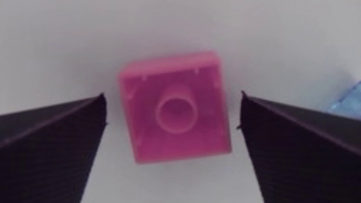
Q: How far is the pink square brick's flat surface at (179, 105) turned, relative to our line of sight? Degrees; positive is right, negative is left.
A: -3
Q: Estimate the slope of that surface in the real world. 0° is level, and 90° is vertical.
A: 2 deg.
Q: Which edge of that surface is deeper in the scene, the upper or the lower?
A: Lower.
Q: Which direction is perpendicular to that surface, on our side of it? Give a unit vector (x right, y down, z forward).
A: (-0.04, 0.33, -0.94)
